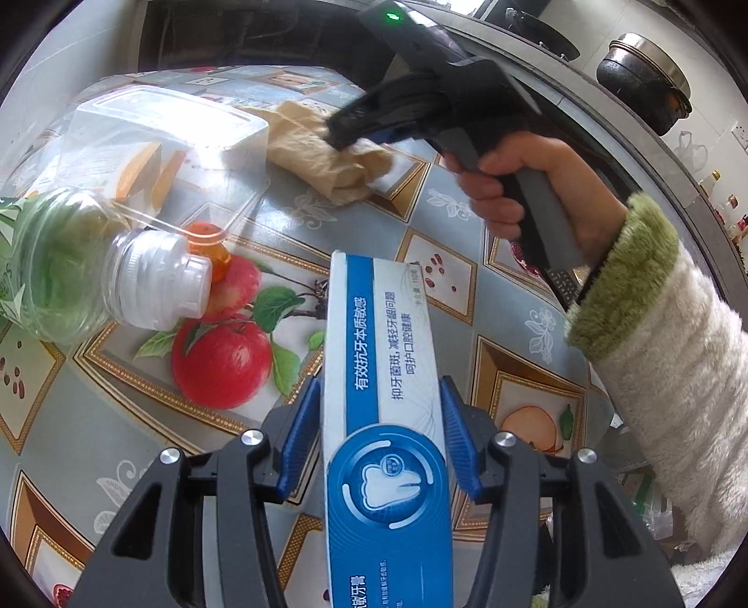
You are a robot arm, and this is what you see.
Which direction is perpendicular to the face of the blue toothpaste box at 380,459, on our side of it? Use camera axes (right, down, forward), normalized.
[0.21, -0.59, -0.78]

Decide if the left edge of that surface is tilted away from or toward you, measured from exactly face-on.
toward me

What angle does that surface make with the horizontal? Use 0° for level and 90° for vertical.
10 degrees

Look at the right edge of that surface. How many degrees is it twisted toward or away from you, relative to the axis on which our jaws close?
11 degrees away from me

